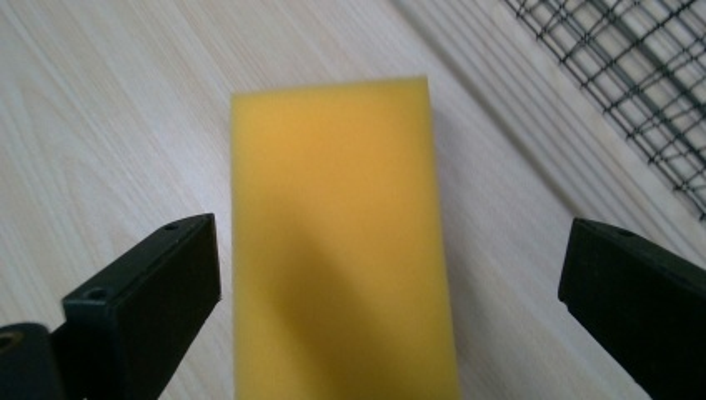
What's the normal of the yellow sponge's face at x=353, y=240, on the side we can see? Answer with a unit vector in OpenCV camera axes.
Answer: x=-0.06, y=-0.12, z=-0.99
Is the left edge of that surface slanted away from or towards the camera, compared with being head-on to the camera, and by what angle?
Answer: 3 deg away
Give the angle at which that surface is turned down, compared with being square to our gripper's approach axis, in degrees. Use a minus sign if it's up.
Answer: -25
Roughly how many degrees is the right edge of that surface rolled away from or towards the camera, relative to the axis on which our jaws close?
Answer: 4 deg towards
